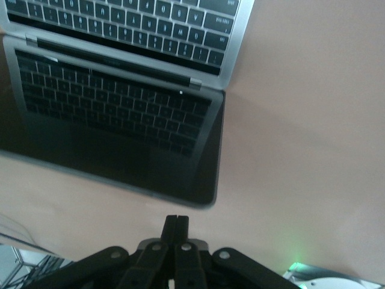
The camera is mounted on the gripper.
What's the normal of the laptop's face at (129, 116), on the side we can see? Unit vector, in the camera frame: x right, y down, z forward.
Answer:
(0.17, -0.78, -0.60)
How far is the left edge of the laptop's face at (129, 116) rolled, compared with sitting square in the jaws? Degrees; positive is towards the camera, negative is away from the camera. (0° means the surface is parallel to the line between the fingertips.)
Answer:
10
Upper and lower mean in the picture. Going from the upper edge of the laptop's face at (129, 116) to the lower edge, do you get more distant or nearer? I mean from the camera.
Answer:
Nearer
